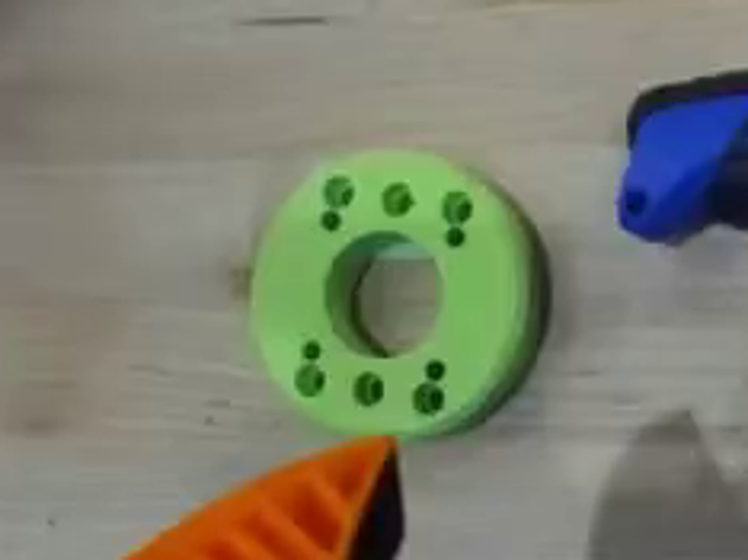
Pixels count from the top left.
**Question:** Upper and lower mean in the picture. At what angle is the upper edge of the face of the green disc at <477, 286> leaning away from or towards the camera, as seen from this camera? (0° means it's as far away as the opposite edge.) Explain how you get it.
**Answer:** Normal (right, down, forward): [-0.41, -0.12, -0.90]
Result: Away from the camera by 7 degrees

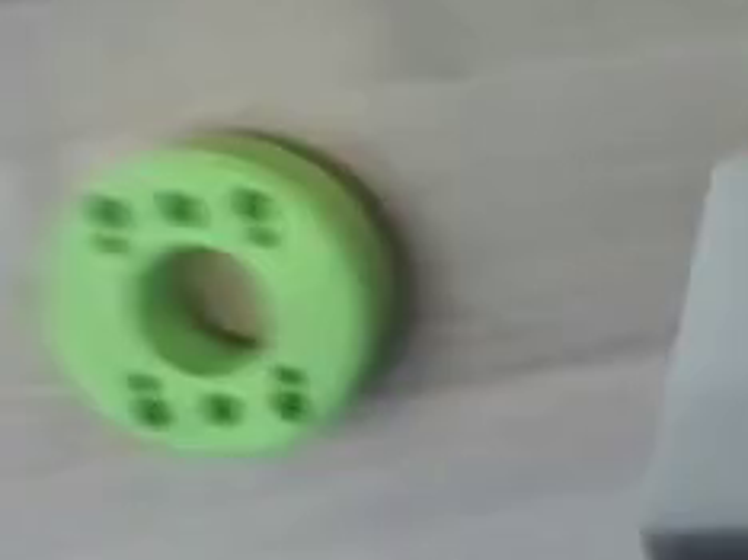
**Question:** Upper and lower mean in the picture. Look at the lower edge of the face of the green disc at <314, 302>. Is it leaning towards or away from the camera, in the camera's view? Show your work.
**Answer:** Normal (right, down, forward): [-0.45, 0.38, -0.81]
Result: Away from the camera

